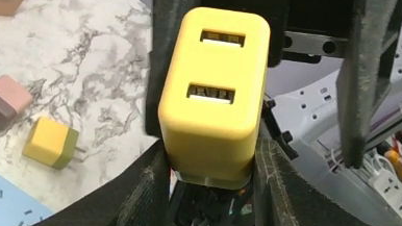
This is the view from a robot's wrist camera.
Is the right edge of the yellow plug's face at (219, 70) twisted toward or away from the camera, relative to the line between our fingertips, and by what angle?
3° away from the camera
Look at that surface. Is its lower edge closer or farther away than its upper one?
closer
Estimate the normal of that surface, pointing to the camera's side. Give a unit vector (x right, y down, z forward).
(-0.01, -0.43, -0.90)
